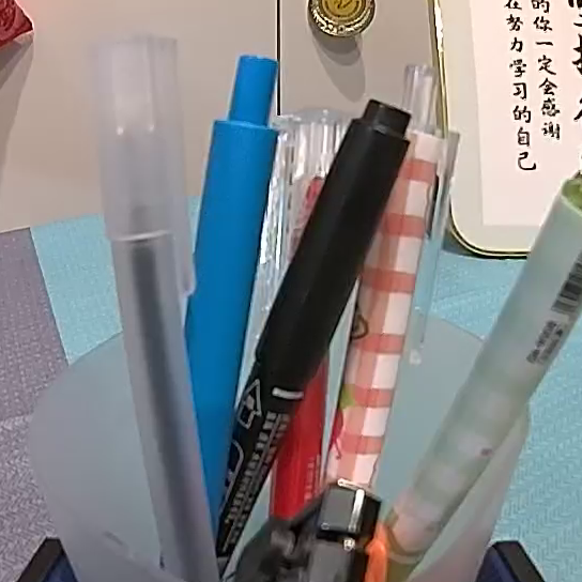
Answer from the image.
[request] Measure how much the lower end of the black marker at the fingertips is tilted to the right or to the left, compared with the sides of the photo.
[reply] To the left by 22°
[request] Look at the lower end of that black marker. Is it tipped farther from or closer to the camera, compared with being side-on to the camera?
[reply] Farther from the camera
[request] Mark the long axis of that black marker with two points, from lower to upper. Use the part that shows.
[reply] [209, 558] and [390, 105]
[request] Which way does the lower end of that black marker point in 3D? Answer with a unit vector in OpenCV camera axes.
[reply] x=-0.35, y=0.91, z=0.21
